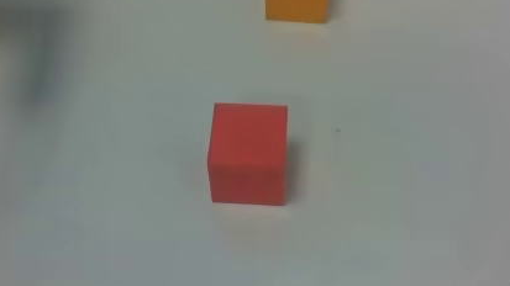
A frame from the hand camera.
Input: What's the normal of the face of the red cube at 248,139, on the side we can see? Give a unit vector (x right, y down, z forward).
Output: [-0.01, -0.56, -0.83]
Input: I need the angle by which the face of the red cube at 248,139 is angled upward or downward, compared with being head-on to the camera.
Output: upward by 34°
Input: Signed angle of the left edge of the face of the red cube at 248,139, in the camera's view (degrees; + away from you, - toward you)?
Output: 1
